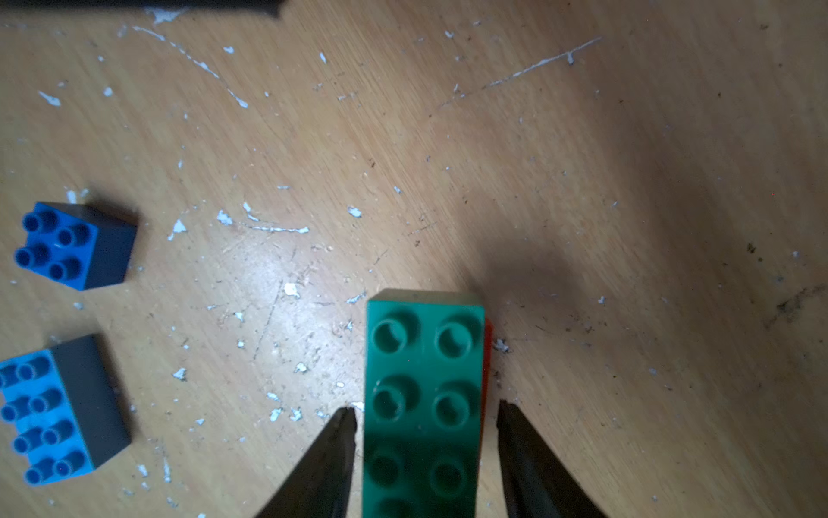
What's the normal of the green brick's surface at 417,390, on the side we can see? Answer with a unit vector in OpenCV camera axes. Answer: (-0.04, 0.03, -1.00)
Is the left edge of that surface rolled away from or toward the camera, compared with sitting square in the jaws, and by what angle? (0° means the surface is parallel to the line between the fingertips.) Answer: 1° away
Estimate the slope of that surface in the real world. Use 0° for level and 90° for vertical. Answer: 4°
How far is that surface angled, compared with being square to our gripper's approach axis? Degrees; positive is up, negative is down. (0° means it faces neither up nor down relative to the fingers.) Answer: 25
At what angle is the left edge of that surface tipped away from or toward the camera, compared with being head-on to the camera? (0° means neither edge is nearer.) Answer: 2° away
